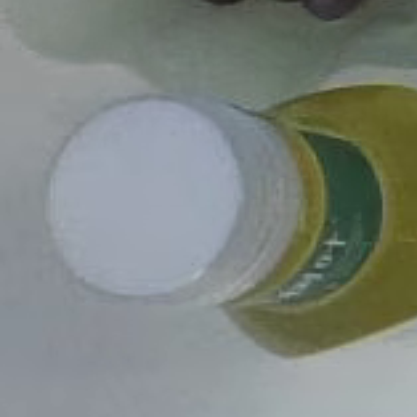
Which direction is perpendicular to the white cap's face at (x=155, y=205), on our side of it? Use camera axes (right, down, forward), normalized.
[-0.46, -0.05, -0.89]

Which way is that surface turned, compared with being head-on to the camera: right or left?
Left.

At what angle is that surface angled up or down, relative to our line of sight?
3° up.

